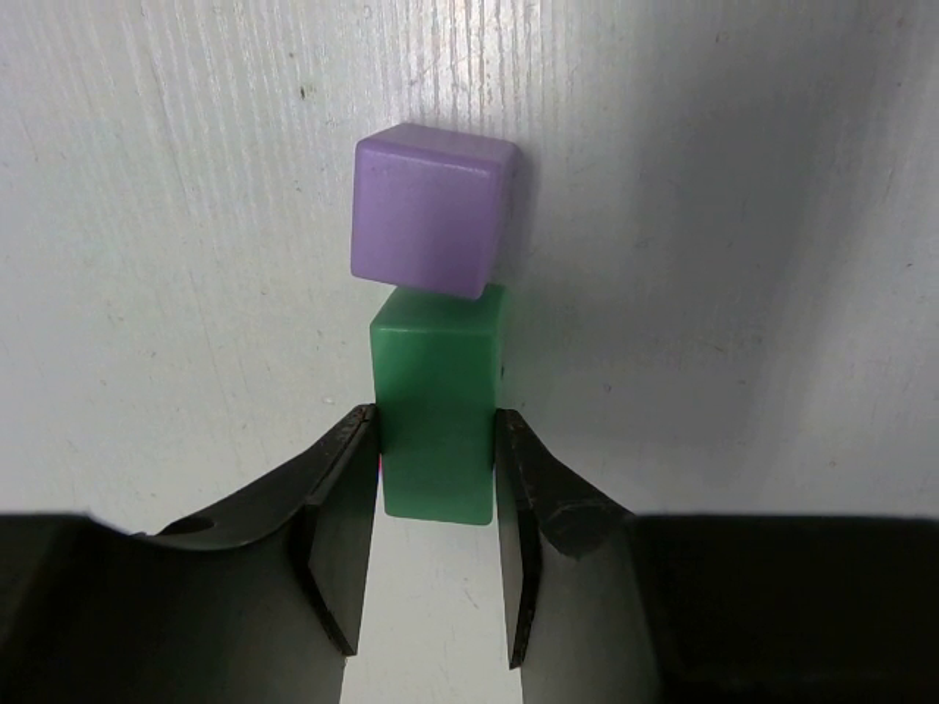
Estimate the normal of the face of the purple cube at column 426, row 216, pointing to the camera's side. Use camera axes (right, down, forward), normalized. (-0.18, 0.45, -0.88)
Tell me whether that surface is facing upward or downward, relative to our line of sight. down
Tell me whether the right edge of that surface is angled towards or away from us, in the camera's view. towards
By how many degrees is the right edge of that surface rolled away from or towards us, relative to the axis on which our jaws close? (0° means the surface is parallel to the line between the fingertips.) 11 deg towards
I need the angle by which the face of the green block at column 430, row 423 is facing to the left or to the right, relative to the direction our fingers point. 7 deg left
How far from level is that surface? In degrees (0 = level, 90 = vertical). 5 deg
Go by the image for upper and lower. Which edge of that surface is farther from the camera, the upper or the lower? lower
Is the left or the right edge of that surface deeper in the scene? left
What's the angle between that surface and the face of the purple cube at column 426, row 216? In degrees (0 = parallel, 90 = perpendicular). 4 deg
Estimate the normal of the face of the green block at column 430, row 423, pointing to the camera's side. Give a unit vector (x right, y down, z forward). (-0.11, 0.43, -0.90)
